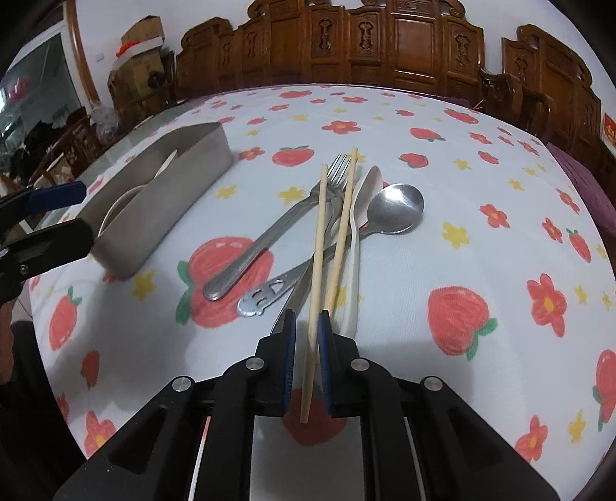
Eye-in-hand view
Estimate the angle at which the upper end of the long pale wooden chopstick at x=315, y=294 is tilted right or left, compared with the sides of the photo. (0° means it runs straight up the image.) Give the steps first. Ends: upper x=324, y=164; lower x=304, y=423
Result: 5° right
